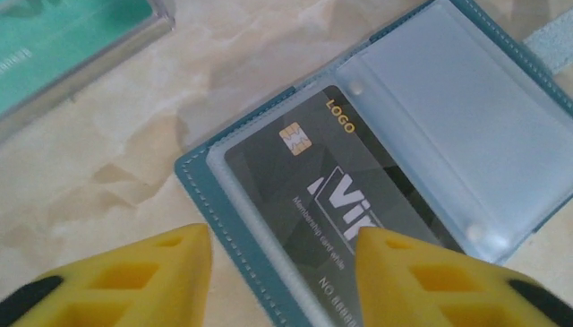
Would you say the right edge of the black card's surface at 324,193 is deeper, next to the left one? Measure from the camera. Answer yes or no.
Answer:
yes
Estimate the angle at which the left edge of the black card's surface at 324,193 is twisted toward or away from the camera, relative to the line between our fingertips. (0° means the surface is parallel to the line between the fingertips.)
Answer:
toward the camera by 6°
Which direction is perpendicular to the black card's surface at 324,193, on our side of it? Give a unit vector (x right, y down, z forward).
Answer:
[0.12, -0.21, -0.97]
